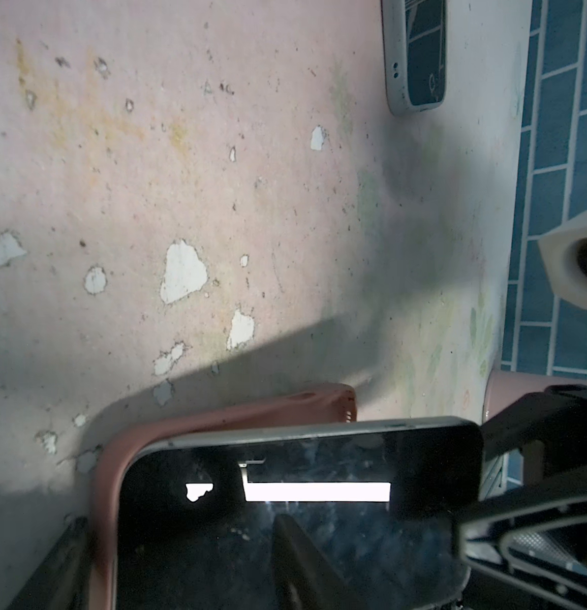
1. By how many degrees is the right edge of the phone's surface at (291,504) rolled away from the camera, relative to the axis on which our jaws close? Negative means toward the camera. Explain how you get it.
Normal (right, down, forward): [0.61, -0.02, -0.79]
Line between the fingertips: [0.95, 0.01, 0.32]
Result: 19
